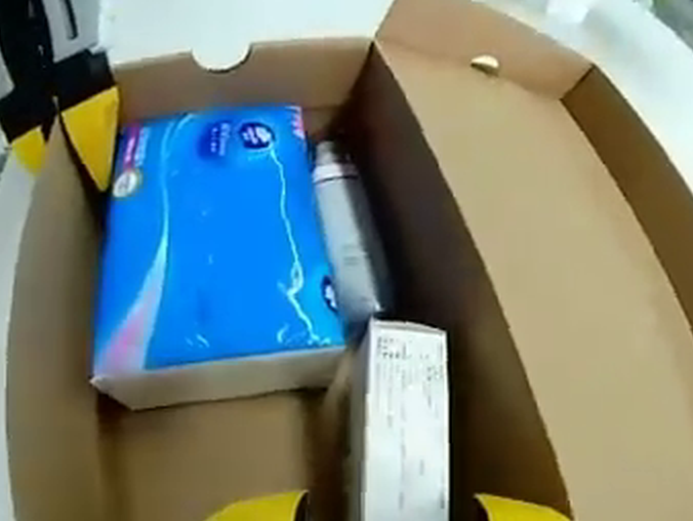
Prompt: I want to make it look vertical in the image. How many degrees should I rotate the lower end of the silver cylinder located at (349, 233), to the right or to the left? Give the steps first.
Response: Ends: lower (373, 326); upper (325, 141)
Result: turn it 15° to the left

